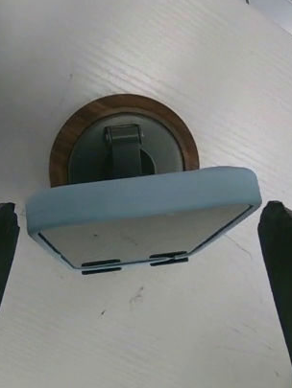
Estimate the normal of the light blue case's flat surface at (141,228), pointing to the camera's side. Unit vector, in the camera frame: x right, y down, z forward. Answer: [0.14, 0.96, -0.24]
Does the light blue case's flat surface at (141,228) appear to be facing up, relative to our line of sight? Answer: No.
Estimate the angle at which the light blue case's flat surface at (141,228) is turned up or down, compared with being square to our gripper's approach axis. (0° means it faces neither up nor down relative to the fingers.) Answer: 20 degrees down.
